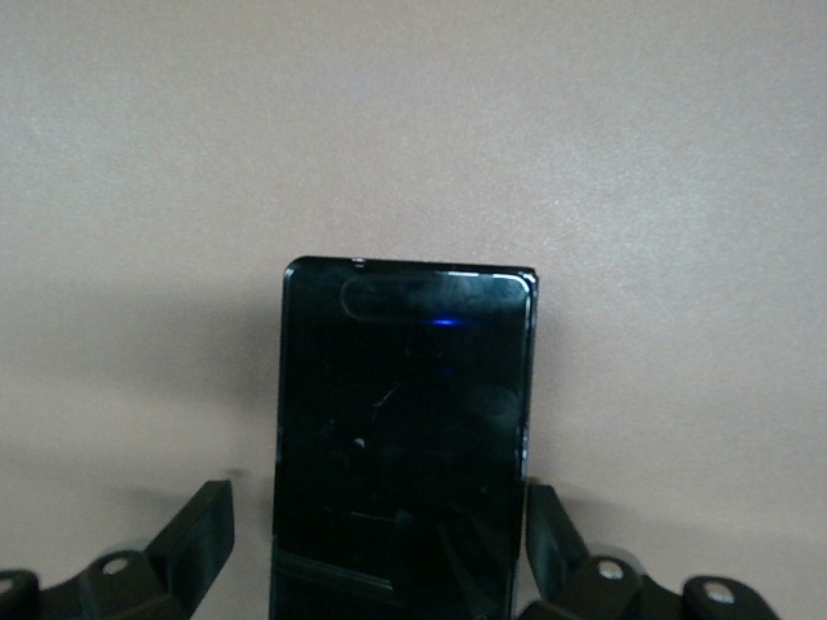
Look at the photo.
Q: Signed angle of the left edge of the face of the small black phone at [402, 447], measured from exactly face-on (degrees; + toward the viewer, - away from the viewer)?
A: -9
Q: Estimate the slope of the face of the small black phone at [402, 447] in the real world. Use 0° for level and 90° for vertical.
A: 3°
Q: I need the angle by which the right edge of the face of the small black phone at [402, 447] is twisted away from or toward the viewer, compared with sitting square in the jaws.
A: toward by 8°
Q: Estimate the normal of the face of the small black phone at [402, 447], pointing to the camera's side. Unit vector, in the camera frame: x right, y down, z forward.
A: (-0.13, 0.03, -0.99)
